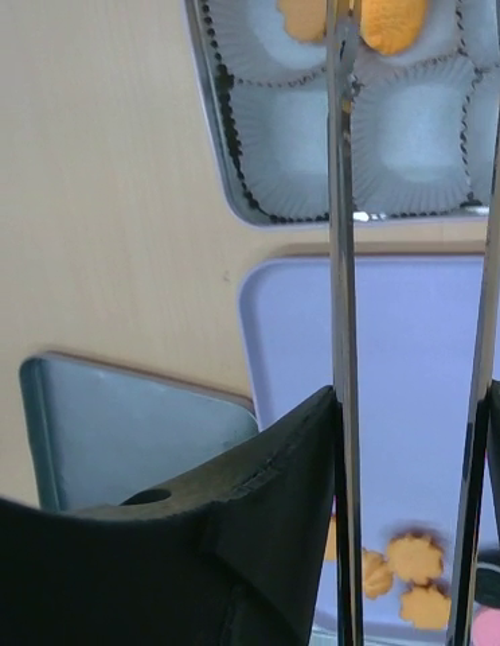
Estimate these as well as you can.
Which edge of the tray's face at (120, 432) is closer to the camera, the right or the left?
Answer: Right.
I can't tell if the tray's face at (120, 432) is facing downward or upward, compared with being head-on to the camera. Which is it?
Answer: Down.
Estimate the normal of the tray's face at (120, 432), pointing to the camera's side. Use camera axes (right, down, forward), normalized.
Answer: x=-0.45, y=0.36, z=-0.82
